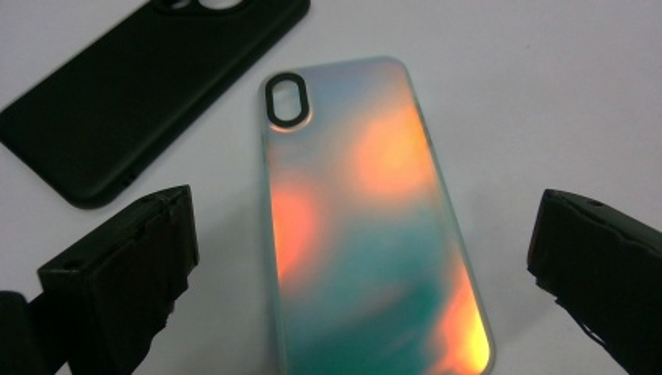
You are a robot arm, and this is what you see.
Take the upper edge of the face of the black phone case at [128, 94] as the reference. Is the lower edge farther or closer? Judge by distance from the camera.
Closer.
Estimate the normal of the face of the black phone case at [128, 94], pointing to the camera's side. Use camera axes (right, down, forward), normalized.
[-0.02, -0.39, -0.92]
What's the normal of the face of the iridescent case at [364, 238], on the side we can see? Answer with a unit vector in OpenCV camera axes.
[0.00, -0.38, -0.92]
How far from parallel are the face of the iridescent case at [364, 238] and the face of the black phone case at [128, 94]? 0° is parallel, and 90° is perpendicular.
1 degree.
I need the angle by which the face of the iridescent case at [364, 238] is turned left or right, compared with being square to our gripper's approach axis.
0 degrees.
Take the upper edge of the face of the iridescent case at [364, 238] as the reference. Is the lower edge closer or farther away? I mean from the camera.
Closer.
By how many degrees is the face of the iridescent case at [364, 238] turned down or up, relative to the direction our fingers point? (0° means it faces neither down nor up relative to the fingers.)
40 degrees up.
